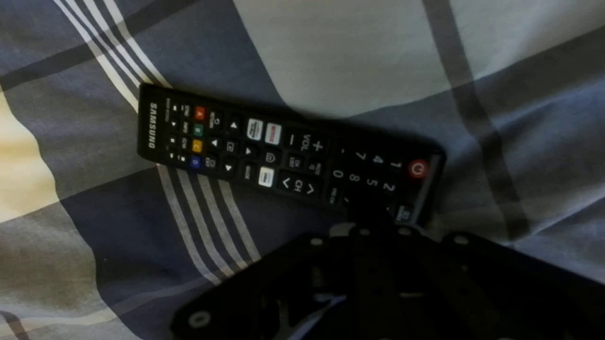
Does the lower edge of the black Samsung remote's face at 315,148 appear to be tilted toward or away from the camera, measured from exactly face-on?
away
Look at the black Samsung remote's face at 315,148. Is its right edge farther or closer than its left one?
closer
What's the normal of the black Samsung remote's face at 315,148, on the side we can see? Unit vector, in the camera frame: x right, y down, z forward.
(-0.24, 0.27, -0.93)
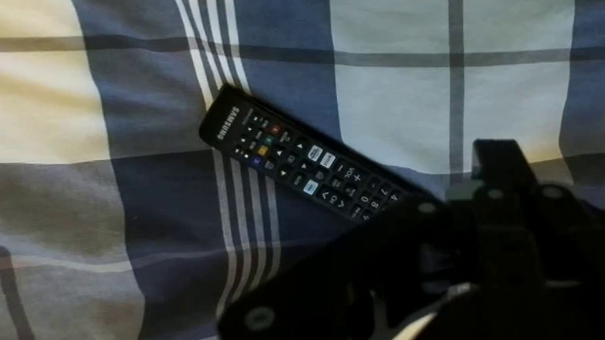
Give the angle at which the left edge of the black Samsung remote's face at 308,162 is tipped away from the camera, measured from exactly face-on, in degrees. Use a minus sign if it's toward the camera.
9
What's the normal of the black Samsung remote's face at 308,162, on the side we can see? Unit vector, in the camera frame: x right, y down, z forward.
(-0.15, 0.37, -0.92)
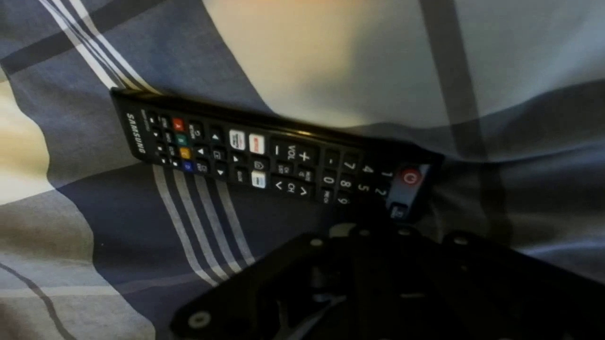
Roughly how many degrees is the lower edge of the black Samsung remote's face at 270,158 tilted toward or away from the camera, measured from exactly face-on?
away by 28 degrees
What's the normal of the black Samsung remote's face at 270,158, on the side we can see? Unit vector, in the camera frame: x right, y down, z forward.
(-0.38, 0.44, -0.81)
